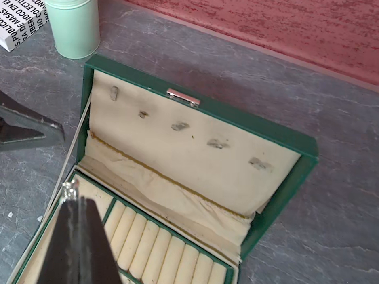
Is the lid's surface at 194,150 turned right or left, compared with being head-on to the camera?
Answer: Left
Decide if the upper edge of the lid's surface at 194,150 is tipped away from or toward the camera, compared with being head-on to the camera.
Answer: Toward
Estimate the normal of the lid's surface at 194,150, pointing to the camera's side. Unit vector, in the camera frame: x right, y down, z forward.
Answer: x=-0.24, y=0.61, z=-0.75
